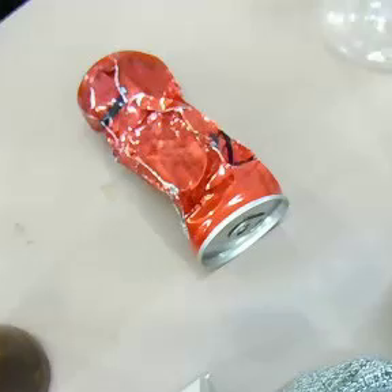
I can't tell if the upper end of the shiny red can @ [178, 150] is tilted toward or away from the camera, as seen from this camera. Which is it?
Away.
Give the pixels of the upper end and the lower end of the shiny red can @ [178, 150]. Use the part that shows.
[96, 61] and [256, 242]
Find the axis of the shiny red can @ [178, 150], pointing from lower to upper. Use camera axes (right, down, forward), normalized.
x=-0.57, y=-0.68, z=0.46
